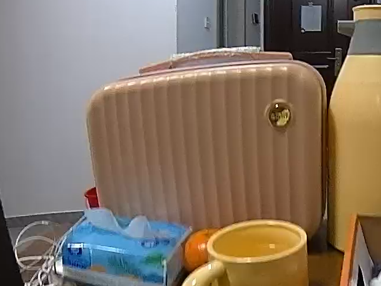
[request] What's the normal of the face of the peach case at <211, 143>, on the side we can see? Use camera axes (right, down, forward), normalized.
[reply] x=-0.32, y=0.18, z=-0.93
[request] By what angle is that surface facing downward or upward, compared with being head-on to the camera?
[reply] 11° down.
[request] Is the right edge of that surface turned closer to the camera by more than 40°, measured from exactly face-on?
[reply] No.
